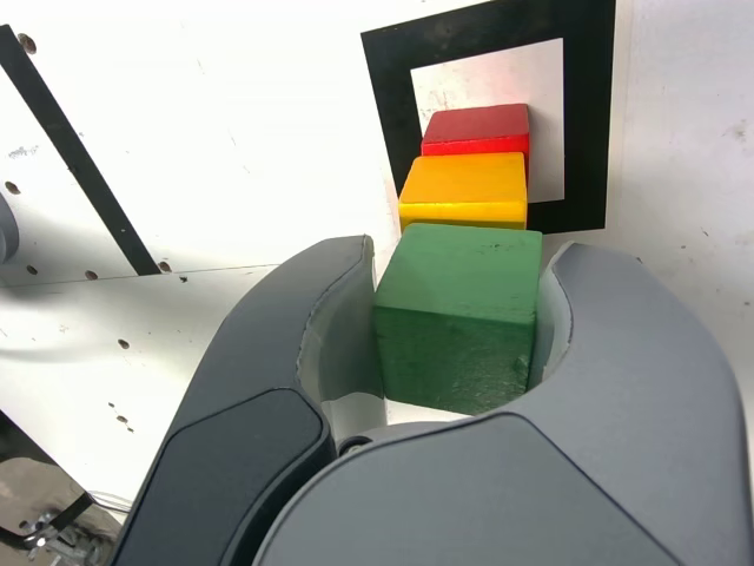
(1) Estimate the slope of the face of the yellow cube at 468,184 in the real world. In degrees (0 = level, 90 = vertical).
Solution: 87 degrees
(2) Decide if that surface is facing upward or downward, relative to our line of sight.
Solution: upward
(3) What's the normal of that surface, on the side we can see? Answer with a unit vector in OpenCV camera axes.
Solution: x=-0.14, y=-0.78, z=-0.61
